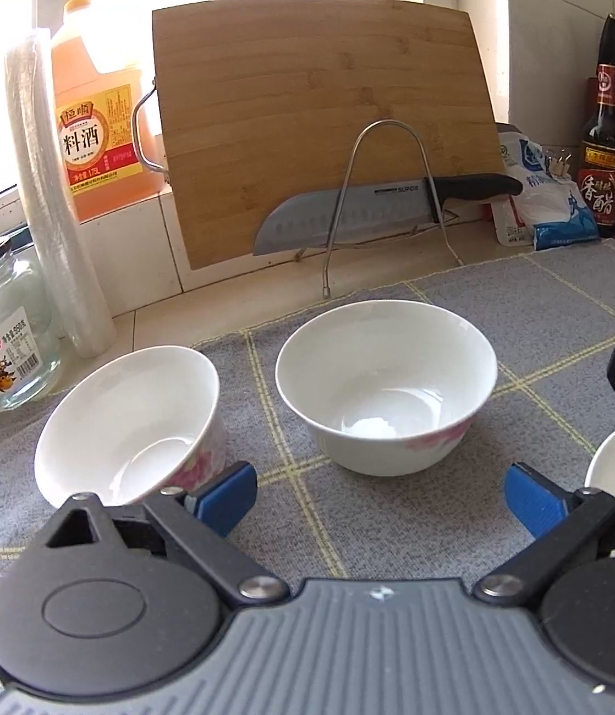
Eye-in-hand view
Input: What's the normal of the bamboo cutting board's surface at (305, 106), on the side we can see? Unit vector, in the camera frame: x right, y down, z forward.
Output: (0.33, 0.22, -0.92)
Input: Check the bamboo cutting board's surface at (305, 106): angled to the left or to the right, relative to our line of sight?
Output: to the right
